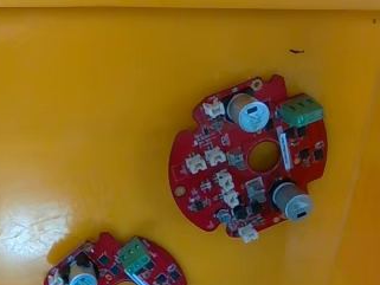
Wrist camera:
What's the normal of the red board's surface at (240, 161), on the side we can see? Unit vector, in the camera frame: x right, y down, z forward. x=0.35, y=0.39, z=-0.85
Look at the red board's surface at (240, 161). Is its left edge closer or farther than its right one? closer
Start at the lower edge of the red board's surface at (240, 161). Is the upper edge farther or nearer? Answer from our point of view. nearer
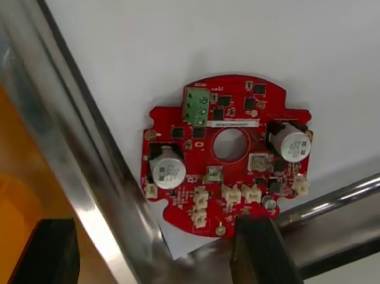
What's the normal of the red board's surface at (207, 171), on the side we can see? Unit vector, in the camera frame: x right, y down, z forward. x=0.22, y=0.37, z=-0.90
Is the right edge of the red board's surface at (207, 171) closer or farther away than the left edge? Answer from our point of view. farther away
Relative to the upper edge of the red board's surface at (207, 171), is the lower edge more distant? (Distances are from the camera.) yep
